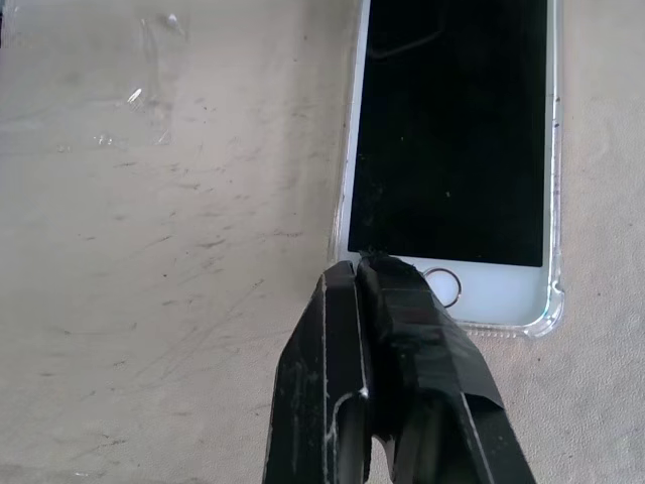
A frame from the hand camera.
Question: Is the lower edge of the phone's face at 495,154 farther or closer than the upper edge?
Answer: closer

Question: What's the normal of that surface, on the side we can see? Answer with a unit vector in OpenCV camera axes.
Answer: [-0.07, -0.14, -0.99]

